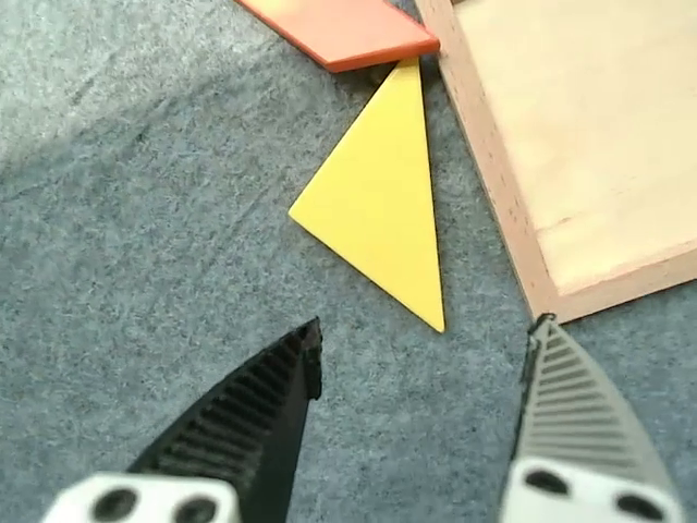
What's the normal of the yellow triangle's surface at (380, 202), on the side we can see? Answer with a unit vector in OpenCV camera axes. x=-0.15, y=0.19, z=-0.97
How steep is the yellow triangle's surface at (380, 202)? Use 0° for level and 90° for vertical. 2 deg
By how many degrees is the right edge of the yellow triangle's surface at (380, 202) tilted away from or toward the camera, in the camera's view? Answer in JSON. {"direction": "toward", "degrees": 5}
